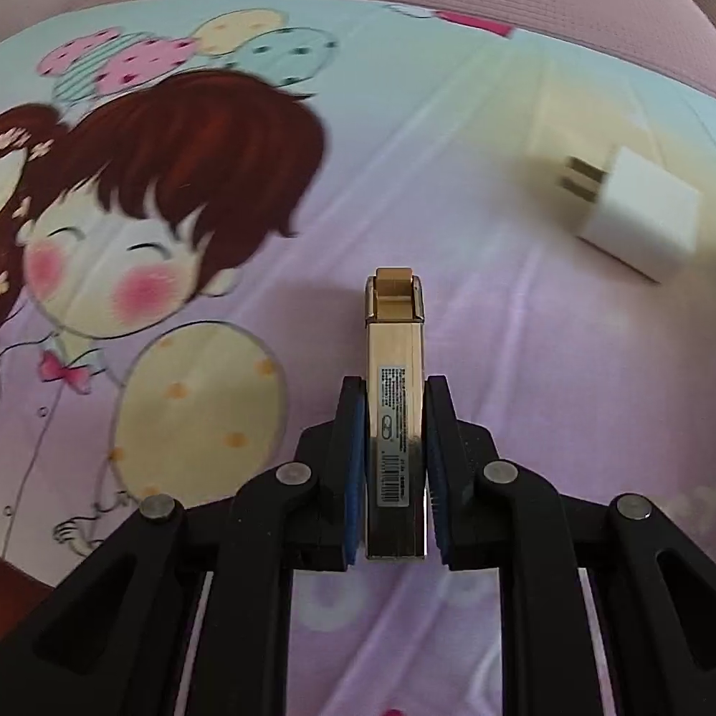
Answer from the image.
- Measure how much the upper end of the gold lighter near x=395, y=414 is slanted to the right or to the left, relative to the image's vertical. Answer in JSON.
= {"direction": "left", "degrees": 1}
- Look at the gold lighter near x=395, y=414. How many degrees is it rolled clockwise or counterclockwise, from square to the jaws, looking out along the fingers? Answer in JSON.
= {"direction": "CCW", "degrees": 1}
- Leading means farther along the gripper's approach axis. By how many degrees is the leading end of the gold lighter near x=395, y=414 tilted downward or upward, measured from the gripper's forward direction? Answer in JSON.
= {"direction": "up", "degrees": 48}
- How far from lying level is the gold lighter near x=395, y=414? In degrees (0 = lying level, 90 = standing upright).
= 0°
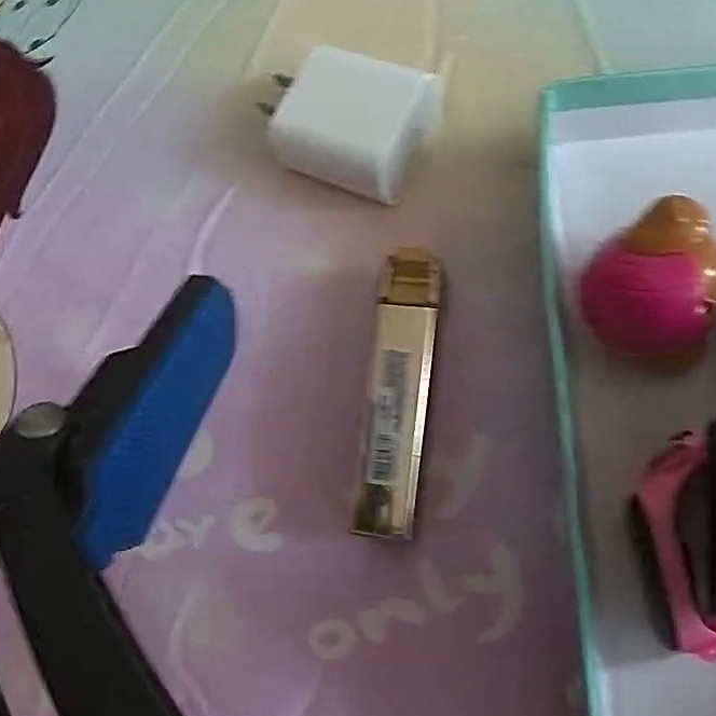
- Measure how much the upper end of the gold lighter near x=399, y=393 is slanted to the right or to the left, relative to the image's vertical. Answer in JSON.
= {"direction": "right", "degrees": 7}
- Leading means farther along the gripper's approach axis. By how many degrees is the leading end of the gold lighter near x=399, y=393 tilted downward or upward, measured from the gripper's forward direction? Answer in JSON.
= {"direction": "up", "degrees": 41}
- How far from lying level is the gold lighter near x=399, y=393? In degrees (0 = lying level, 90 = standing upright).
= 2°
